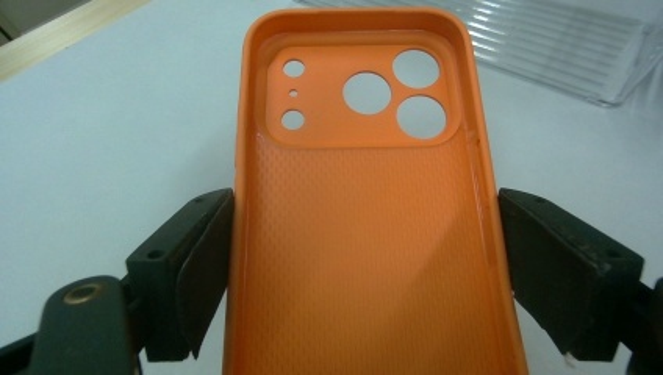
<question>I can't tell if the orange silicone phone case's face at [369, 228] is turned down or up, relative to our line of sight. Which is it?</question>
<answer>Up.</answer>
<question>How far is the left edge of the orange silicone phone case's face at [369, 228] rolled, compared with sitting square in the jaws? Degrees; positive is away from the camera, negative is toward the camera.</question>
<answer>0</answer>
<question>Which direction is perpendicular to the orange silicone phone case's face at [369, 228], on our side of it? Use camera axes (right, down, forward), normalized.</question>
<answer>[0.00, -0.29, -0.96]</answer>
